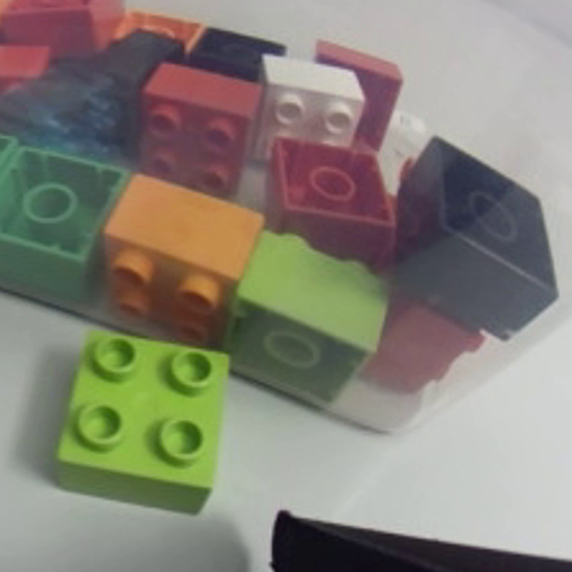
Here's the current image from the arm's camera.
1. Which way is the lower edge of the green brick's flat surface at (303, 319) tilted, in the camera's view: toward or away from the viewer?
Away from the viewer.
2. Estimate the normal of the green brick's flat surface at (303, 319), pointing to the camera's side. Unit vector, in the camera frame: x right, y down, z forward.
[-0.23, 0.73, -0.65]
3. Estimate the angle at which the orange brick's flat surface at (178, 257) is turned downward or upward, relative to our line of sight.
Downward by 50°.
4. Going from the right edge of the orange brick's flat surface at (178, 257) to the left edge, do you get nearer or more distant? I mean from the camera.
More distant.
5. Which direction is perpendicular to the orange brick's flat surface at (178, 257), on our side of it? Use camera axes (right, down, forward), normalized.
[-0.24, 0.74, -0.62]
